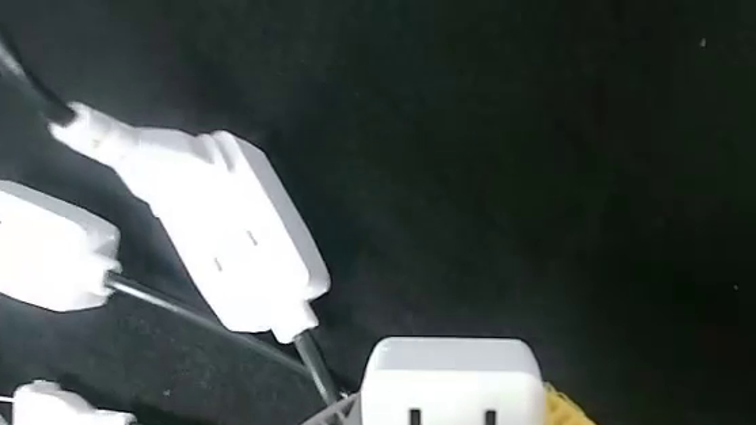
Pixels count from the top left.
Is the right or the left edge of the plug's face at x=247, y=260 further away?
The left edge

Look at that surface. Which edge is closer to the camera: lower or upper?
The upper edge

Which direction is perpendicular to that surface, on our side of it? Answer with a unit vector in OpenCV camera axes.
(-0.07, 0.07, -0.99)

